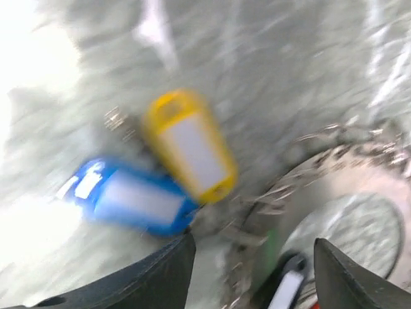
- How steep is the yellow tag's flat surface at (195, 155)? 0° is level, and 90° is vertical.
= 8°
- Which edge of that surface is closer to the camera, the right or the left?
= Left
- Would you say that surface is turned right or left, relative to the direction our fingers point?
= Right
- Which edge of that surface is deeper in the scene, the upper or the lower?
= Lower
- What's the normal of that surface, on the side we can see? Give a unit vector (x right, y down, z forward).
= x=0.33, y=0.26, z=-0.91
